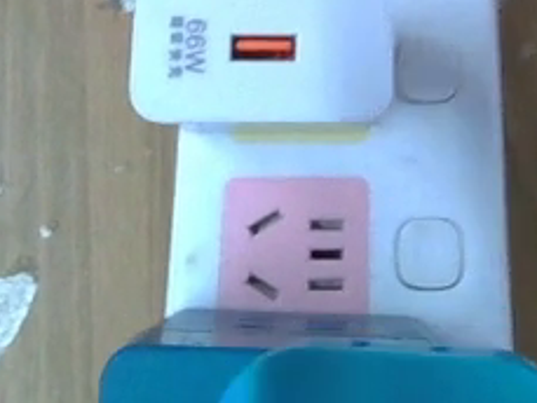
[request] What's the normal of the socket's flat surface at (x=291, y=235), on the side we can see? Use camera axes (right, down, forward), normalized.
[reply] (-0.04, -0.05, -1.00)
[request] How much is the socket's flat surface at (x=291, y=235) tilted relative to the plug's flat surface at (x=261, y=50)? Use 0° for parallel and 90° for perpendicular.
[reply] 4 degrees.
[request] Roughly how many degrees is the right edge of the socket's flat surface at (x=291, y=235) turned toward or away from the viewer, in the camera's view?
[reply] 1 degree toward the viewer.
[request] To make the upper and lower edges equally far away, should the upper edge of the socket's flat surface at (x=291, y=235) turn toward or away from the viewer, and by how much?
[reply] Turn it 1 degree toward the viewer.
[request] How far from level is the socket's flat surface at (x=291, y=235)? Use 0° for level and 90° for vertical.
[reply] 3 degrees.
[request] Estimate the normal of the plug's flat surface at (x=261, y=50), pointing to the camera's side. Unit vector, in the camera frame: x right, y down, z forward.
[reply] (-0.07, 0.01, -1.00)
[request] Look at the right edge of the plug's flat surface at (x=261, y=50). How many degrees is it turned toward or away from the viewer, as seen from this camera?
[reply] 4 degrees toward the viewer.
